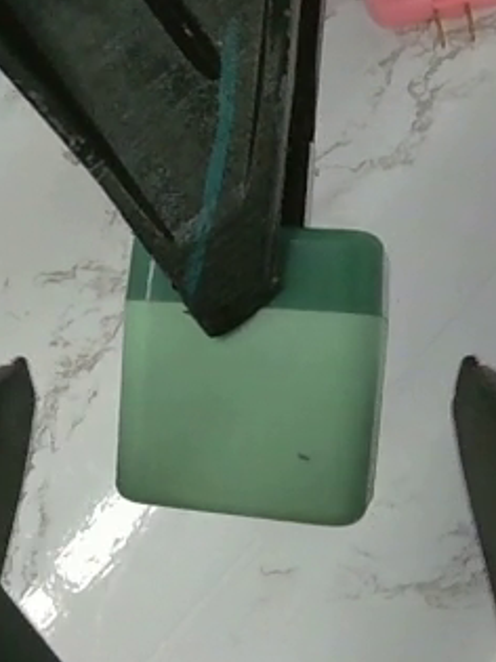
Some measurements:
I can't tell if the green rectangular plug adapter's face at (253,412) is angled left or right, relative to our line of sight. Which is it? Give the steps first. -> Normal (right, down, forward): (-0.19, 0.06, -0.98)
Result: left
